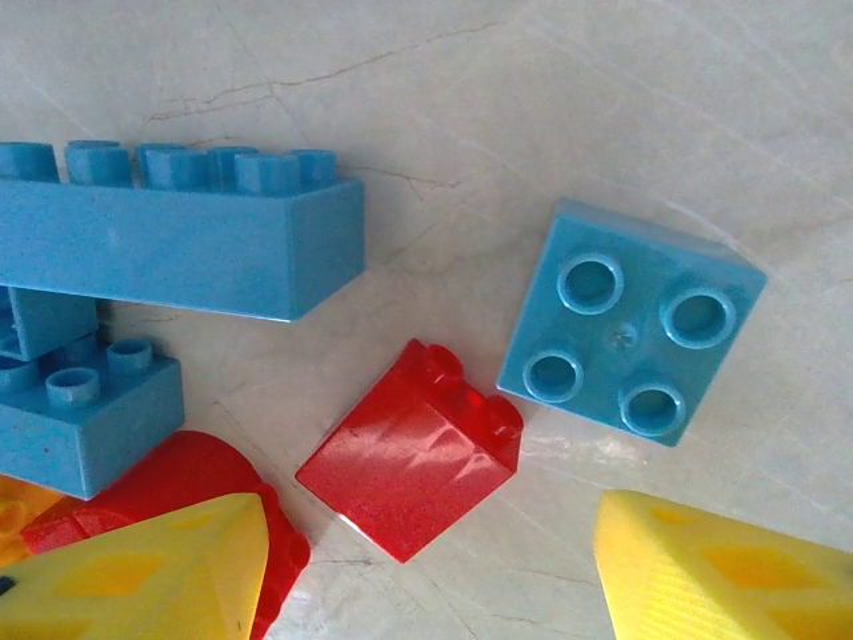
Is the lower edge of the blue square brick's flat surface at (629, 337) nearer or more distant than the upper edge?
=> More distant.
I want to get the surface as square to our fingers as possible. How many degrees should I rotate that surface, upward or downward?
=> Turn it 7 degrees downward.
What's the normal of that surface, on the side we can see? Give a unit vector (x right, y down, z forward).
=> [-0.22, 0.33, -0.92]
